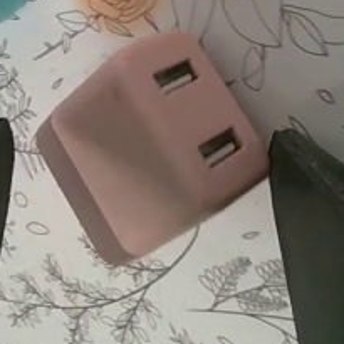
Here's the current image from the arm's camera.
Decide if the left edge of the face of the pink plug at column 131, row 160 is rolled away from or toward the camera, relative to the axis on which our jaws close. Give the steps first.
Normal (right, down, forward): (-0.56, 0.36, -0.74)
Line between the fingertips: (1.00, 0.00, 0.03)
Result: Away
